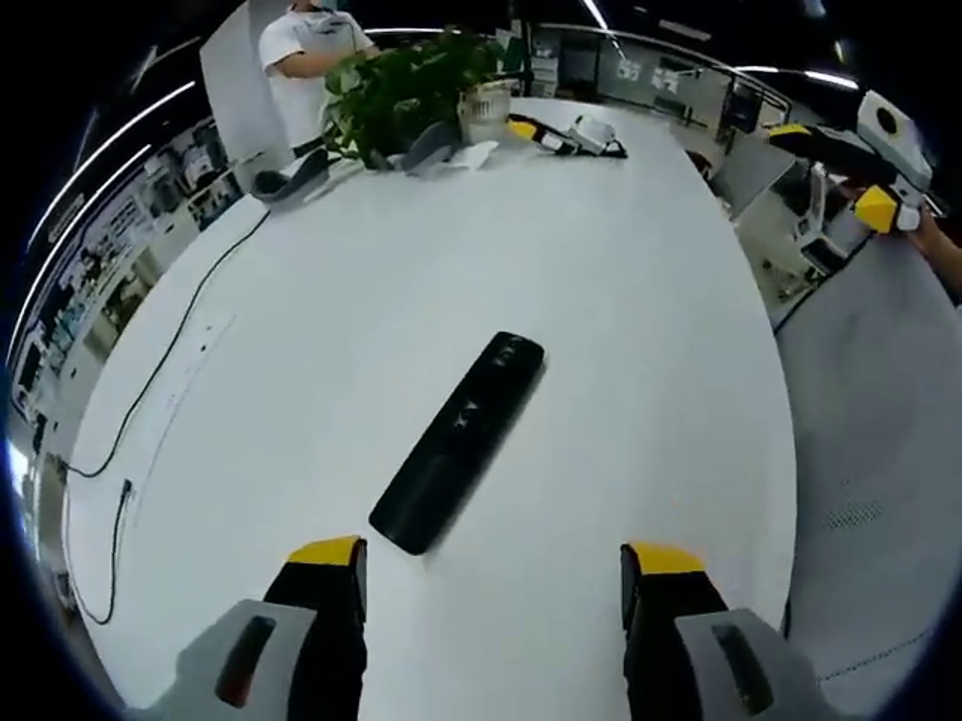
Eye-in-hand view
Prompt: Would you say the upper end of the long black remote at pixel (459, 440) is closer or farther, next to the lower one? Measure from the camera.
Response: Farther

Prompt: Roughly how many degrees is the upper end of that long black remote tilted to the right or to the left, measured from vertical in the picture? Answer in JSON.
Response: {"direction": "right", "degrees": 33}

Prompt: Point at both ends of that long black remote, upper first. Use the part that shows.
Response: (528, 337) and (392, 542)

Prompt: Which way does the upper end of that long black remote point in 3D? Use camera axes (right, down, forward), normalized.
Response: [0.52, -0.72, 0.47]

